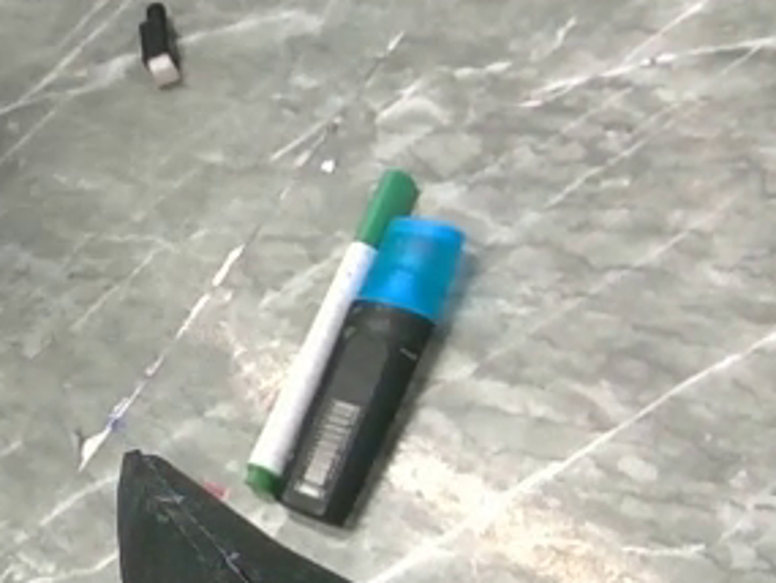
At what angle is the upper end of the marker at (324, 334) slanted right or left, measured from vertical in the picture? right by 24°
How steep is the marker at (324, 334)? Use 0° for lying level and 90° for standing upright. 1°
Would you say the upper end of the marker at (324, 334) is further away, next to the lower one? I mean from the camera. yes
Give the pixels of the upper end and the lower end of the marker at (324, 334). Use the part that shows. (397, 171) and (253, 490)
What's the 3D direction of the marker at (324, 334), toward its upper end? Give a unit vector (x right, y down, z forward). x=0.35, y=-0.87, z=0.34
